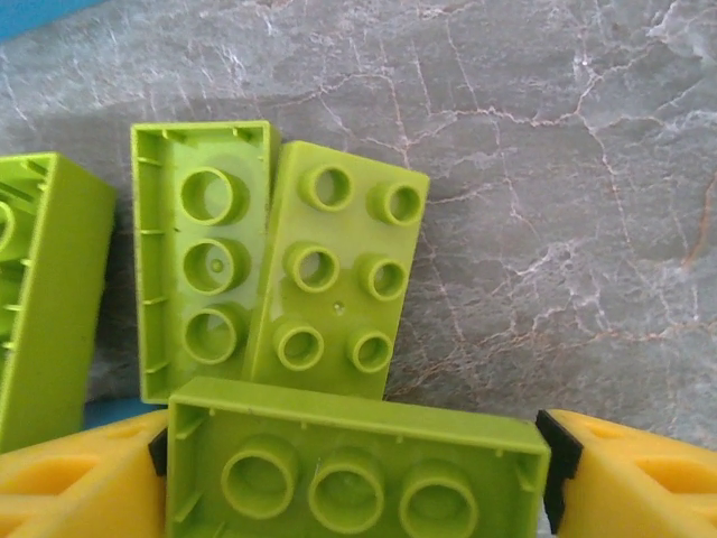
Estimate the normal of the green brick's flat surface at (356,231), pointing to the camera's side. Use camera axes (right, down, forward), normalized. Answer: (0.31, 0.13, -0.94)
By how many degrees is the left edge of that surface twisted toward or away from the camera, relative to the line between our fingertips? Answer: 19° toward
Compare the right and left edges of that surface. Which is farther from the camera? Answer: Right
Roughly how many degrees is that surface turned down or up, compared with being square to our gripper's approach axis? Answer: 19° up
